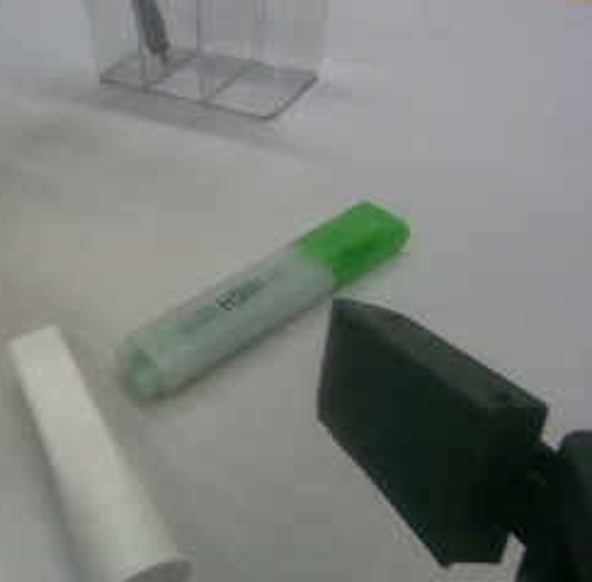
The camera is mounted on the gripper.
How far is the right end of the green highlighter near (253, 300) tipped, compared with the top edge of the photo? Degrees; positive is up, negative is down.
30
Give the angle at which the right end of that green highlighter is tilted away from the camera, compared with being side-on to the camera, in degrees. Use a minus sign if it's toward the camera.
31
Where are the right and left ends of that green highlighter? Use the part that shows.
(399, 215) and (125, 375)
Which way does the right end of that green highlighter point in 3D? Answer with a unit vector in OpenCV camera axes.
x=0.71, y=-0.45, z=0.54
